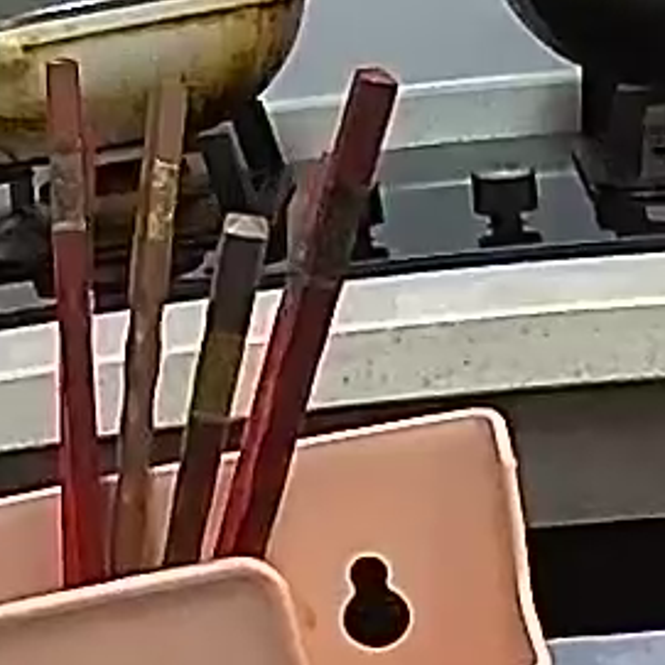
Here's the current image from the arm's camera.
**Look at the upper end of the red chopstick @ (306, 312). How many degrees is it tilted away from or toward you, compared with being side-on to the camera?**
18 degrees toward

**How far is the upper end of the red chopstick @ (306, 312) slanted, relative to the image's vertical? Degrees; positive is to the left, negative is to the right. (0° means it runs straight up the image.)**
-16

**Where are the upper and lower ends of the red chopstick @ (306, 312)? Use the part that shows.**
(378, 69) and (238, 559)

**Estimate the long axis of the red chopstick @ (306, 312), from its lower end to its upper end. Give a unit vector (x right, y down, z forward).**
(0.26, -0.91, -0.31)

